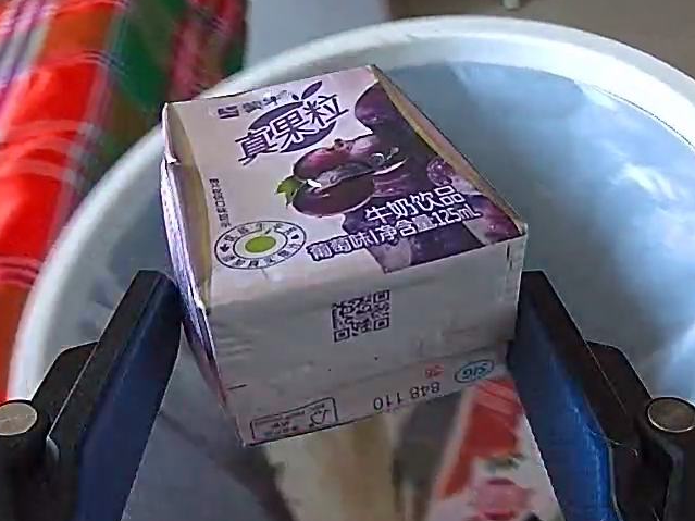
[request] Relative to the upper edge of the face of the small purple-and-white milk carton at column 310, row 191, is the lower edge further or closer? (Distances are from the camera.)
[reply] closer
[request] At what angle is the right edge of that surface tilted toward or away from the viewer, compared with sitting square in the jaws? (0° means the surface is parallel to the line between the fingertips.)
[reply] toward by 7°
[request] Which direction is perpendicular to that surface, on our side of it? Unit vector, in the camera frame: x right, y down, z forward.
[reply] (-0.10, -0.74, -0.67)
